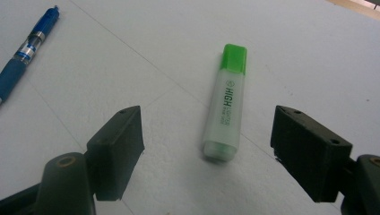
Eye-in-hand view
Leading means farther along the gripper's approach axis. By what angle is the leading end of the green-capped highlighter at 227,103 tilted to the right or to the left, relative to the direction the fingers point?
17° to the right.

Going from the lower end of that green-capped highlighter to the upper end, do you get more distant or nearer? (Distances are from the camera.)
More distant.

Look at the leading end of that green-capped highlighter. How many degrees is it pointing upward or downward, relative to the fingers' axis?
36° upward.

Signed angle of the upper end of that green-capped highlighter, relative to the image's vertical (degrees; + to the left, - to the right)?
-9

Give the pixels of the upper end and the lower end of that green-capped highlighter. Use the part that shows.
236,44 and 217,159

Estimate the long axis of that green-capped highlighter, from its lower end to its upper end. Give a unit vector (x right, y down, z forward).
(0.23, -0.78, 0.58)

